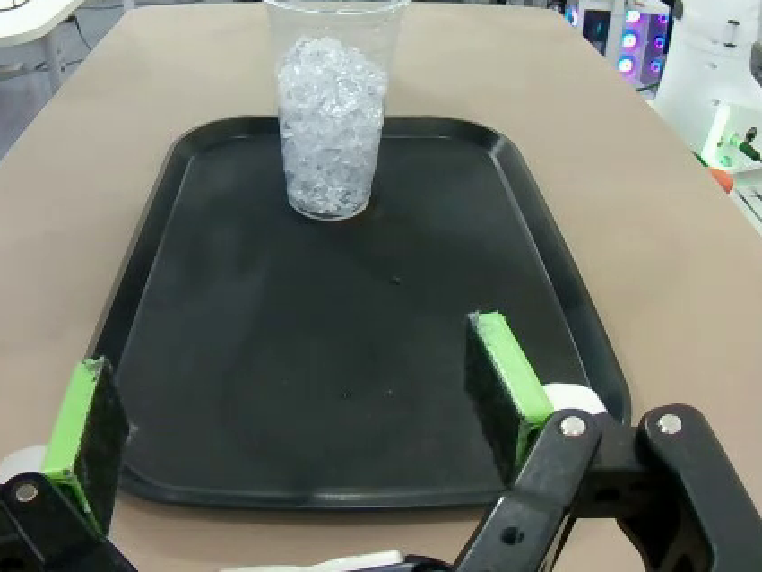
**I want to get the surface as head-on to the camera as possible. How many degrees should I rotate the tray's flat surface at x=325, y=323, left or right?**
0 deg

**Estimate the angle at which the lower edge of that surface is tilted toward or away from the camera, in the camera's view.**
45 deg toward

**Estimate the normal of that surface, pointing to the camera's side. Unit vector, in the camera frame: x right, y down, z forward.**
[0.05, -0.74, -0.67]

